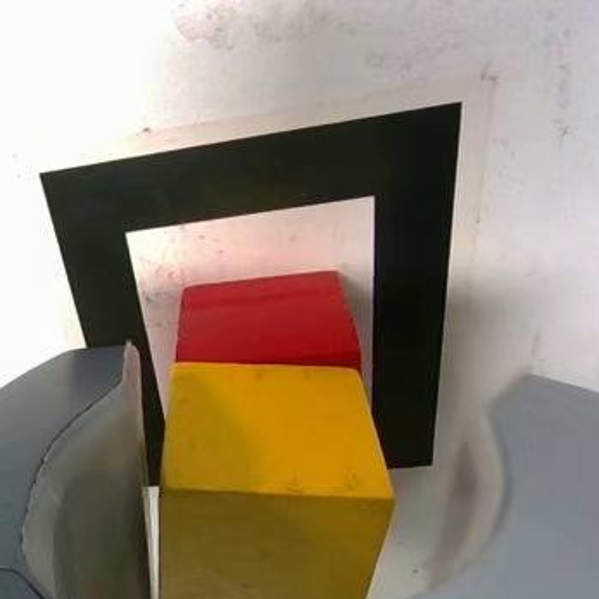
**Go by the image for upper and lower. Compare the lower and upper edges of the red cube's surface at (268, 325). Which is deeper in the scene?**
the upper edge

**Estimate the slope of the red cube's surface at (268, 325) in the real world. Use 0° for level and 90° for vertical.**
89°

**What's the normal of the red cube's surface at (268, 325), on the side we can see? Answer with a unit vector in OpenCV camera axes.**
[-0.03, -0.89, -0.46]

